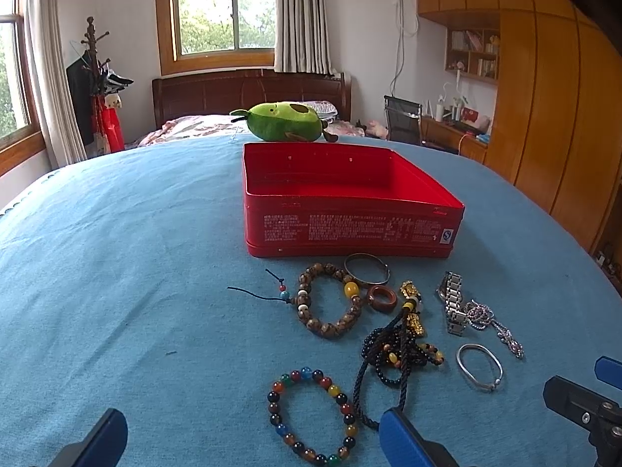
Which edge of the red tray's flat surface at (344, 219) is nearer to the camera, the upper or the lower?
Upper.
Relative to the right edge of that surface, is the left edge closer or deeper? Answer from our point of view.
Closer.
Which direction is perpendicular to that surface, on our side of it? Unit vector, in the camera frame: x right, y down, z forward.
[0.18, 0.48, -0.86]
